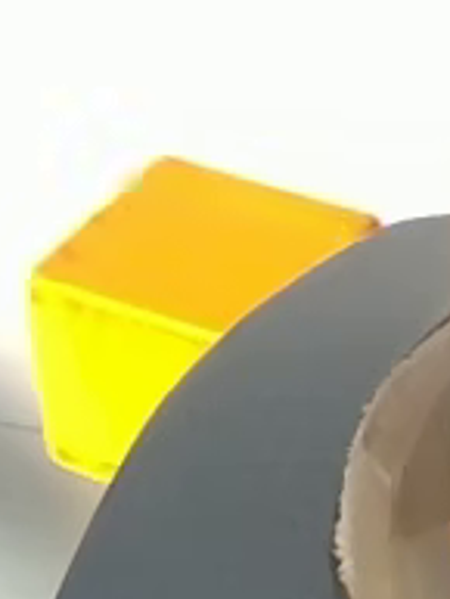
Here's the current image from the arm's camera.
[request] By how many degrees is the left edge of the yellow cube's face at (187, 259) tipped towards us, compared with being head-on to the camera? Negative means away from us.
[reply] -2
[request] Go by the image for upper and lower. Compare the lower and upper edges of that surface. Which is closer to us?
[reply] the lower edge
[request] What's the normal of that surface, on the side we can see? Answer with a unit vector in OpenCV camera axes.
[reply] [0.00, -0.78, -0.63]
